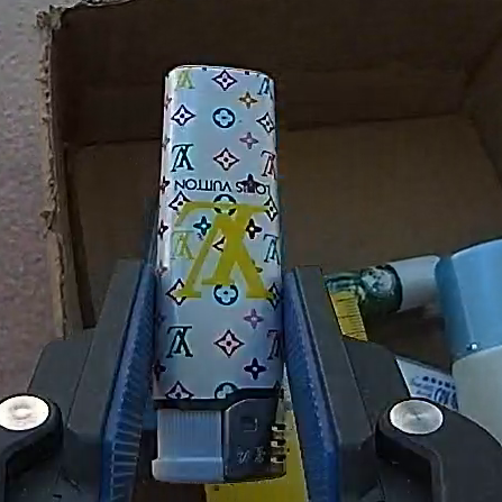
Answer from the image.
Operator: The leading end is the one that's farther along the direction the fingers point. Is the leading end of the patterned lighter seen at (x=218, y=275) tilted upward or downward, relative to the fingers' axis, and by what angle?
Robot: 44 degrees upward
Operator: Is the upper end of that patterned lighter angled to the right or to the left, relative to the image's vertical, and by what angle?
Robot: 0 degrees
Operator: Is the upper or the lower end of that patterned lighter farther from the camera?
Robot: The upper end
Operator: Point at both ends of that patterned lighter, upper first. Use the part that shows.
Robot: (x=220, y=65) and (x=217, y=483)
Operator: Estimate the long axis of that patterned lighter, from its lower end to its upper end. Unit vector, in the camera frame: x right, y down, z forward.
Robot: [-0.01, -0.95, 0.31]
